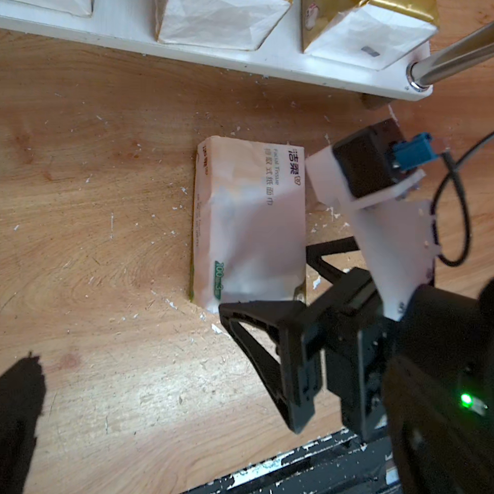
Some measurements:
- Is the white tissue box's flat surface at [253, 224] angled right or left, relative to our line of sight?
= right
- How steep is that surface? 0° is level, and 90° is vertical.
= 3 degrees
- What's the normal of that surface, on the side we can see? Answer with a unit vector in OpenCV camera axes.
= [0.44, 0.03, -0.90]
